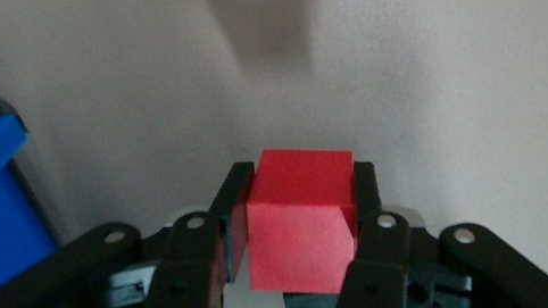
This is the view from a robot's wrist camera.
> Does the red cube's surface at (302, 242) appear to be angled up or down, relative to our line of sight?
down
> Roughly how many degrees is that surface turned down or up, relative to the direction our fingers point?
7 deg down
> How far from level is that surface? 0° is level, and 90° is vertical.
16 deg
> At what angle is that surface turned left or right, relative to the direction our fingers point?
4 deg left
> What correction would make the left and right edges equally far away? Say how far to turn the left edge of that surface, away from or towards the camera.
turn it 9 deg towards the camera
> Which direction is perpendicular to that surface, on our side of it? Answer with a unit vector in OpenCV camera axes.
[-0.19, 0.44, -0.88]
